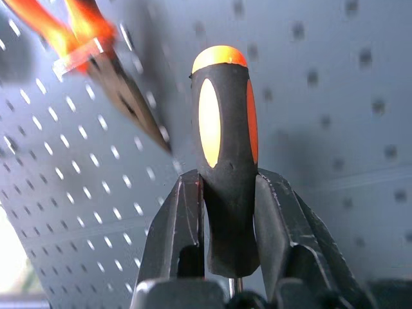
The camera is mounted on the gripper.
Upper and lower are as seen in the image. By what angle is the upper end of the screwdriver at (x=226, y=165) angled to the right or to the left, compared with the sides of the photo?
4° to the left.
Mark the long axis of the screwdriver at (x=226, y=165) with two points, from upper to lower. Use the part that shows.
(x=217, y=45) and (x=235, y=288)
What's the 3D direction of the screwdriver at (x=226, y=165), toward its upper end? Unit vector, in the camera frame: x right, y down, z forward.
x=-0.08, y=-1.00, z=-0.06
